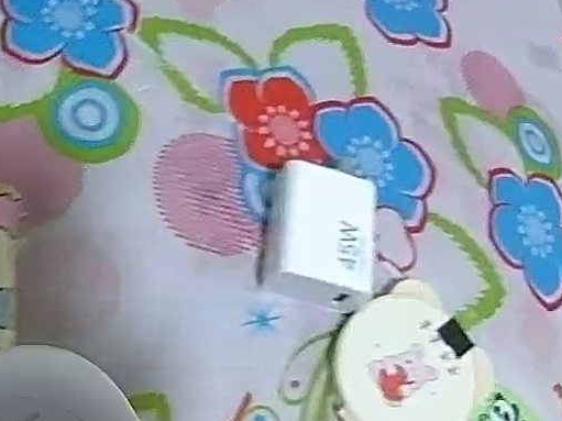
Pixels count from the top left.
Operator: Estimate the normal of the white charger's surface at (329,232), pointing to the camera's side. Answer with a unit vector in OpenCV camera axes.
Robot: x=0.33, y=-0.44, z=-0.83
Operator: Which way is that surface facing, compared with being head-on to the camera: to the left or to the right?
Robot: Right.
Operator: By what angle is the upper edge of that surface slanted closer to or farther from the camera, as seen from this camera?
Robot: 27° farther.
